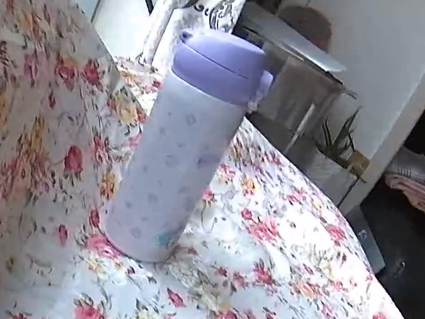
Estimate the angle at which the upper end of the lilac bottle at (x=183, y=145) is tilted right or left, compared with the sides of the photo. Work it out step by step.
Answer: Ends: upper (x=236, y=36); lower (x=128, y=255)
Result: Right by 26°
